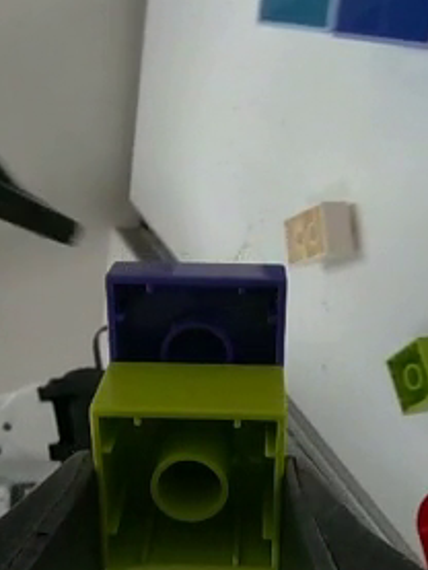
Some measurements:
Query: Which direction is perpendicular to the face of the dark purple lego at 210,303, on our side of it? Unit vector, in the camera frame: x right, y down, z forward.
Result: [-0.09, 0.31, -0.95]
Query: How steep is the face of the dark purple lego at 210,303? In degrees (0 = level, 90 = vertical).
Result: 61°
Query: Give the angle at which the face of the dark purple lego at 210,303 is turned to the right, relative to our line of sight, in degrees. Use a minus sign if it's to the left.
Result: -5
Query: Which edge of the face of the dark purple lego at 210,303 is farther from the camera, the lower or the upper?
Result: The lower edge
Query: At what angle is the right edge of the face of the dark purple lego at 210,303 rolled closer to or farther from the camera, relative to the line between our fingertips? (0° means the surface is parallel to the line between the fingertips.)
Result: 4° closer to the camera
